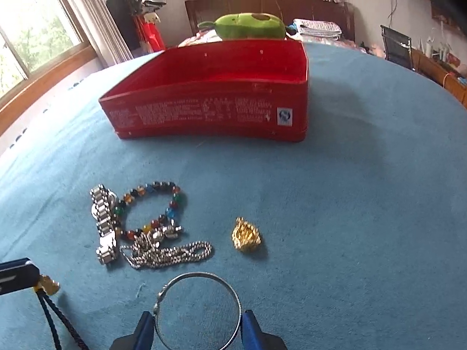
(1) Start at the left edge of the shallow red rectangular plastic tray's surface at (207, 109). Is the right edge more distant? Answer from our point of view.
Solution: Nope
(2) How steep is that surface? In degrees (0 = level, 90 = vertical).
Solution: 88 deg
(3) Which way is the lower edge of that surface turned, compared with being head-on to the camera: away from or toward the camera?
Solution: Away from the camera
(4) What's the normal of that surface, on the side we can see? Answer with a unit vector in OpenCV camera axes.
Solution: x=-0.25, y=0.67, z=-0.70
